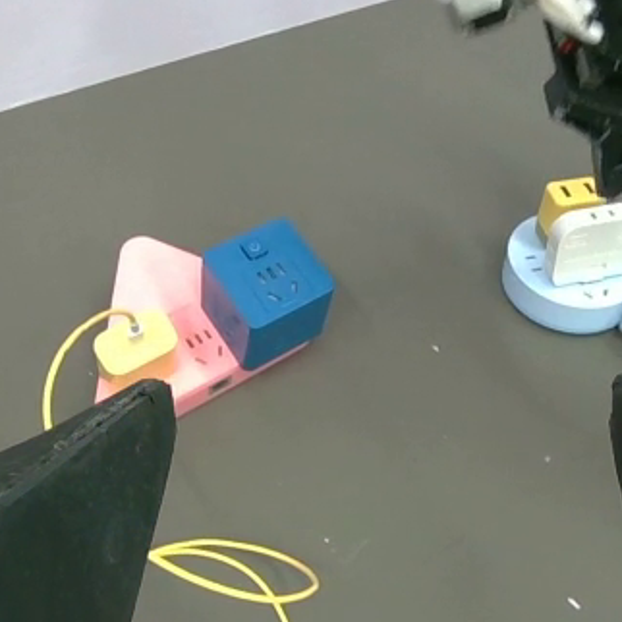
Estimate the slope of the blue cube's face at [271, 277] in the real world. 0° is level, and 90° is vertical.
13°.
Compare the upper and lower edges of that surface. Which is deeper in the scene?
Upper.
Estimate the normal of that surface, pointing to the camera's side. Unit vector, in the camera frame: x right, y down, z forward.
(0.13, -0.47, -0.87)
